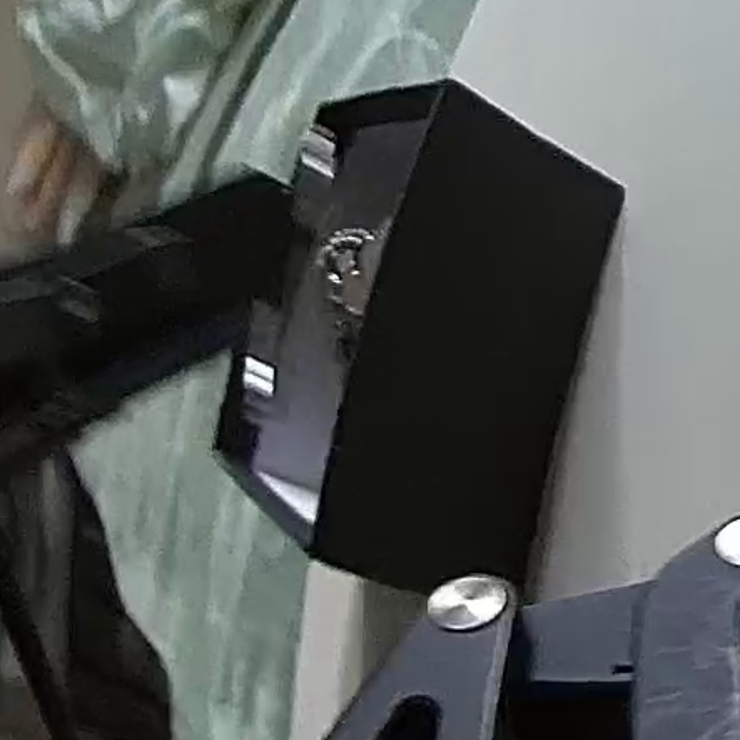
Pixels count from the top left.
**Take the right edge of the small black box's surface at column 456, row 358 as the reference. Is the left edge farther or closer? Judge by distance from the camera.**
closer

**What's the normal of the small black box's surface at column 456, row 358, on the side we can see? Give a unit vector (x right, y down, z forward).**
x=0.35, y=0.13, z=-0.93

